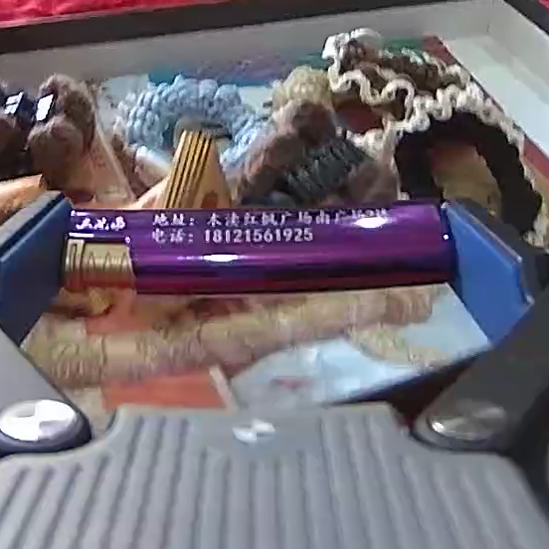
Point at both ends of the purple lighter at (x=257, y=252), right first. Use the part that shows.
(x=453, y=243) and (x=61, y=251)
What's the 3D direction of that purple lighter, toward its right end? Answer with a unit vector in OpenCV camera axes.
[1.00, -0.03, 0.01]
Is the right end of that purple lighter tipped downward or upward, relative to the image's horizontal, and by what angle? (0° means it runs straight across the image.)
up by 1°
